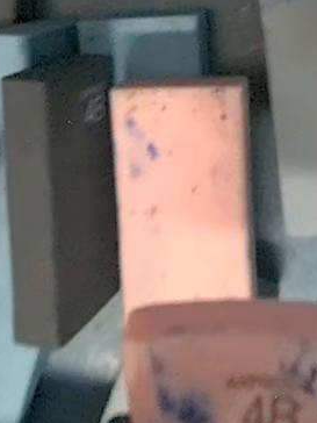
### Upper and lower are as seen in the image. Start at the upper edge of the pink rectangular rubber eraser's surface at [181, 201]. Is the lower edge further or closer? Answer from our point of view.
further

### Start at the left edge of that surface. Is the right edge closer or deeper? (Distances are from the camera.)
closer

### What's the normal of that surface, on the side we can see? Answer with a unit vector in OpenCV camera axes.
[-0.26, 0.33, -0.91]

